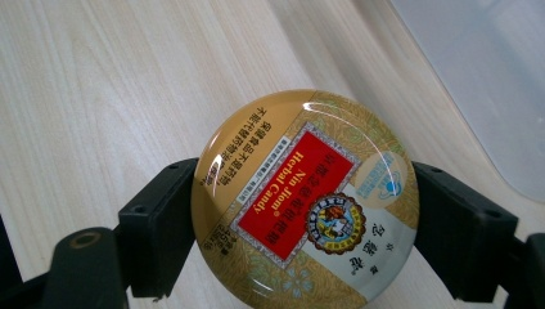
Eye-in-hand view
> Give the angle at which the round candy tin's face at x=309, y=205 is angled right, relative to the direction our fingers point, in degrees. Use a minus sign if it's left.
-1
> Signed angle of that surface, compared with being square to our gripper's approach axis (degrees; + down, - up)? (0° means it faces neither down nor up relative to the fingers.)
-25
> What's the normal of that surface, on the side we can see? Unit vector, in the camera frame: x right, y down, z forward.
(0.00, -0.13, -0.99)
